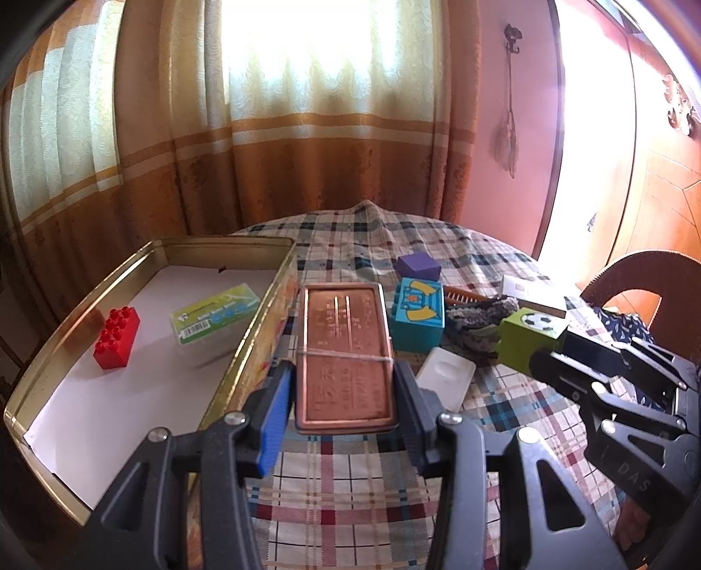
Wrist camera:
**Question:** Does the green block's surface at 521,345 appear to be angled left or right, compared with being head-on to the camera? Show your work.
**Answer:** Normal (right, down, forward): [-0.83, 0.22, -0.52]
Result: left

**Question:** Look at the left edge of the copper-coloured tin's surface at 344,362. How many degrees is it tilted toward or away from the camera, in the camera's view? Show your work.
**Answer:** Normal (right, down, forward): [0.09, -0.62, -0.78]
Result: toward by 4 degrees

